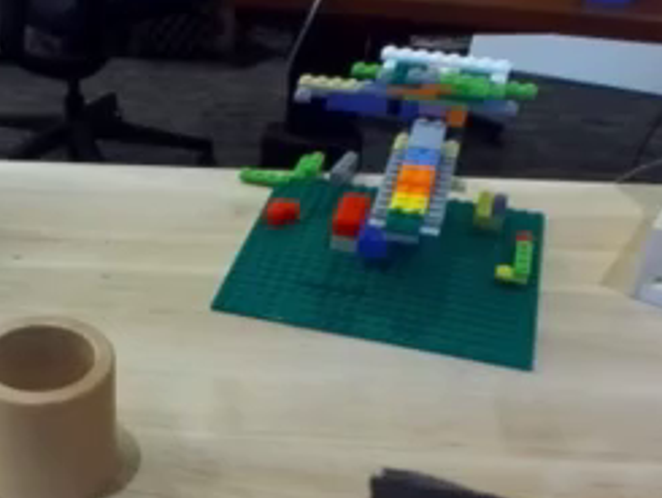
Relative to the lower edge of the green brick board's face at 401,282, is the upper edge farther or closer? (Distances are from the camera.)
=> Farther
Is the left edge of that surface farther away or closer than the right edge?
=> Closer
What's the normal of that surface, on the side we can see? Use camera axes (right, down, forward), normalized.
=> [0.11, -0.85, -0.51]
